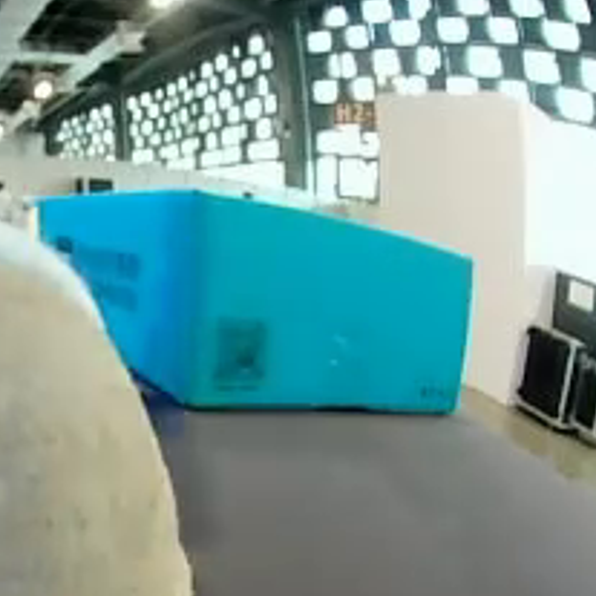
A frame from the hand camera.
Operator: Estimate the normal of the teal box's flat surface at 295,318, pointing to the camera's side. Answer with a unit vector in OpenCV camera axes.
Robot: [0.62, 0.17, -0.77]
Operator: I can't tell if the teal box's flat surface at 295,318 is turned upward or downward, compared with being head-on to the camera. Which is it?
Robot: Downward.
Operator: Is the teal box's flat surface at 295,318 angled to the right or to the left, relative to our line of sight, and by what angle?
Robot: To the right by 39°.
